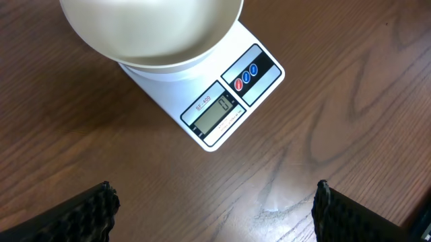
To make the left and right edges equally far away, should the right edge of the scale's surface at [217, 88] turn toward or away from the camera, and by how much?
Turn it toward the camera by 11 degrees
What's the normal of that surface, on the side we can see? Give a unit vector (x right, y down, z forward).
x=0.17, y=-0.06, z=-0.98
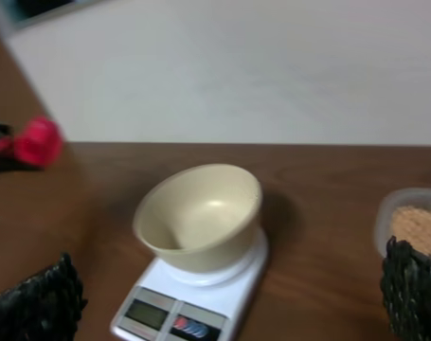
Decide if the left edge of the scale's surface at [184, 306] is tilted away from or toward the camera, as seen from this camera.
Away from the camera
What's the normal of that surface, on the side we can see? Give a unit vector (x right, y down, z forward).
x=-0.34, y=-0.73, z=-0.59
